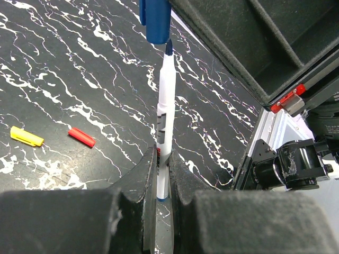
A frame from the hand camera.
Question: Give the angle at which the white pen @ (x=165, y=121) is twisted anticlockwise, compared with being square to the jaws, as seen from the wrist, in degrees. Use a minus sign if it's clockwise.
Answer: -3

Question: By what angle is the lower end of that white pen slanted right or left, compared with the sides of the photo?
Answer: Left by 3°

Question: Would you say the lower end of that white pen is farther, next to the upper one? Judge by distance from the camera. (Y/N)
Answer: Y

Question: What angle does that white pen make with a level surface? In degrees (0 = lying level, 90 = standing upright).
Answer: 54°

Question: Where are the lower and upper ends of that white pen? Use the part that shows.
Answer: (x=161, y=200) and (x=169, y=39)

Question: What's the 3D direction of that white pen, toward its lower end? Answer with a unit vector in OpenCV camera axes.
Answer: x=-0.05, y=0.81, z=0.58

